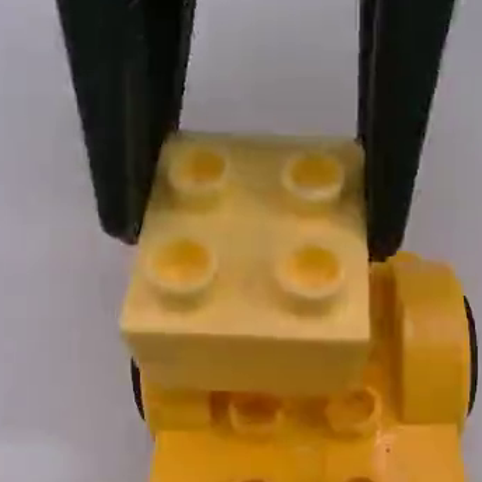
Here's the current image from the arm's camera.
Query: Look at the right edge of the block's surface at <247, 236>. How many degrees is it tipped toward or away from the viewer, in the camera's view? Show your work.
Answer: Normal (right, down, forward): x=-0.07, y=-0.56, z=-0.83
Result: 4 degrees toward the viewer
